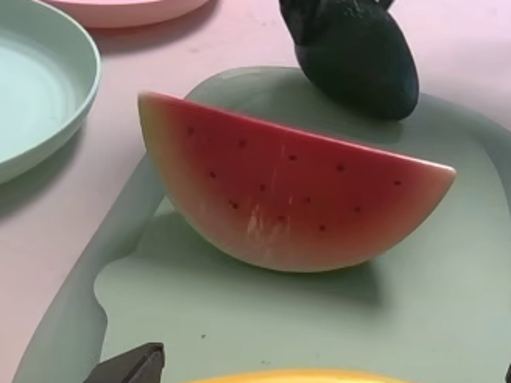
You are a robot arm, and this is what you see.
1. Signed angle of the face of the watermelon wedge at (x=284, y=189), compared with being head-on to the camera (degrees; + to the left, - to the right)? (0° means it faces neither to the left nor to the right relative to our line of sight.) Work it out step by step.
Normal (right, down, forward): [-0.16, 0.35, -0.92]
Result: 7
